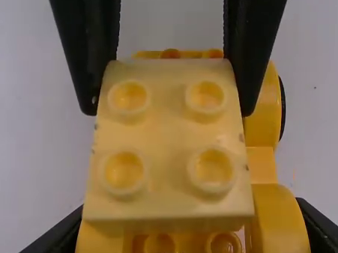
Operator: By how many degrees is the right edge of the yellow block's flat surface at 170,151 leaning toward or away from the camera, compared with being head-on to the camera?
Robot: Toward by 5°
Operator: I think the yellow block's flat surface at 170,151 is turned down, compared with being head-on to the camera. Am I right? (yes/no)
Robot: No
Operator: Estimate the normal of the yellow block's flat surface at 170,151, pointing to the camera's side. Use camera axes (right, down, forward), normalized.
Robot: (-0.08, -0.46, -0.89)
